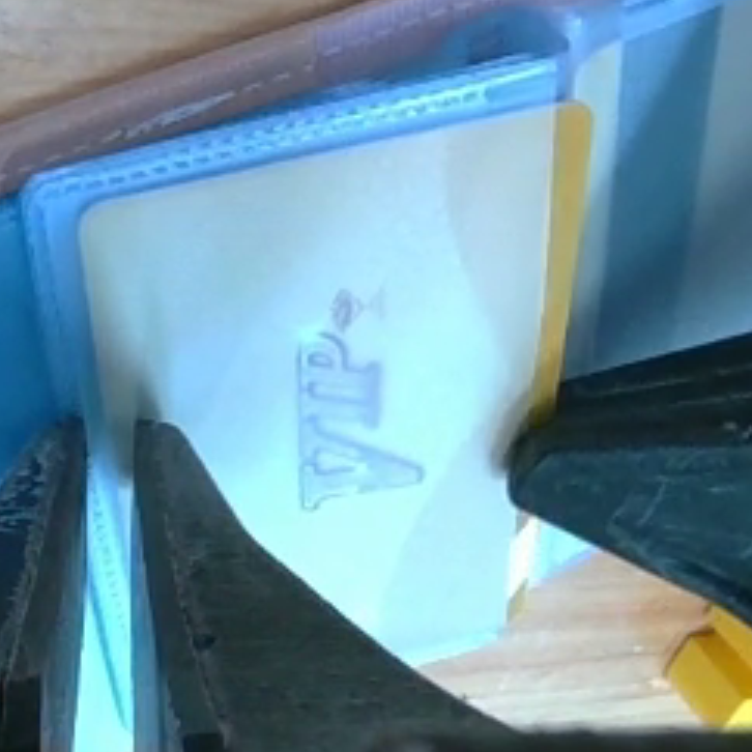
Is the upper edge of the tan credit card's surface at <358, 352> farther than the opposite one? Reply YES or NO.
NO
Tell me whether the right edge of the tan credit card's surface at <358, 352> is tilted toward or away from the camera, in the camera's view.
away
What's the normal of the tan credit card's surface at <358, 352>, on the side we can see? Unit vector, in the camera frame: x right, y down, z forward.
[0.41, 0.61, -0.67]
